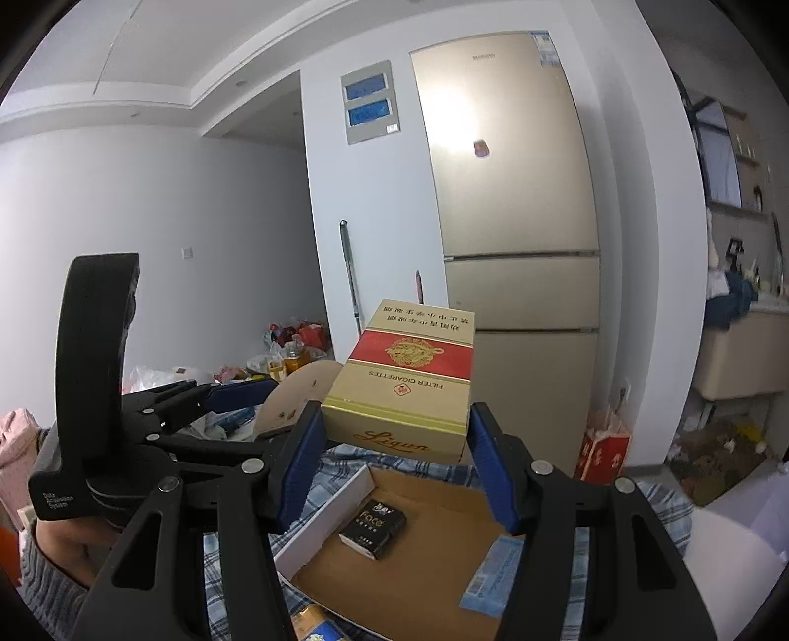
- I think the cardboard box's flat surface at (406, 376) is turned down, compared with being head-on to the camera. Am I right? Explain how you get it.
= Normal (right, down, forward): [0.01, -0.80, -0.60]
Result: No
